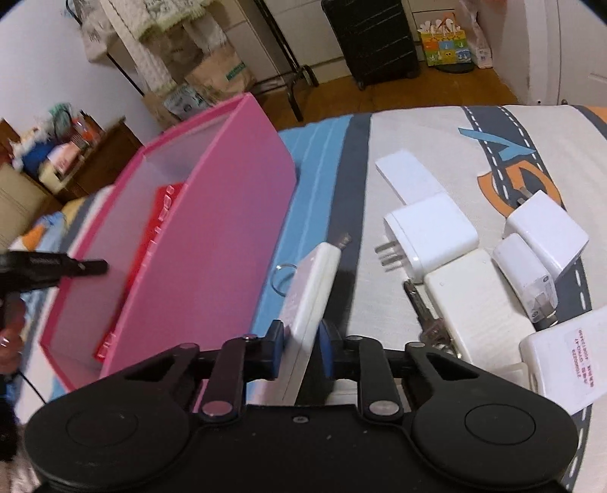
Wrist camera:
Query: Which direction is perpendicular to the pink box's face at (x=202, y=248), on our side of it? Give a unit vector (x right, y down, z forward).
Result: (0.87, -0.08, -0.48)
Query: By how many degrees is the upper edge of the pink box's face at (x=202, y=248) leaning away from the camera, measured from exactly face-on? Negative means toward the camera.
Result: 7
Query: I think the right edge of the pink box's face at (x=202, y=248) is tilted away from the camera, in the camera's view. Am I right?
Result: yes
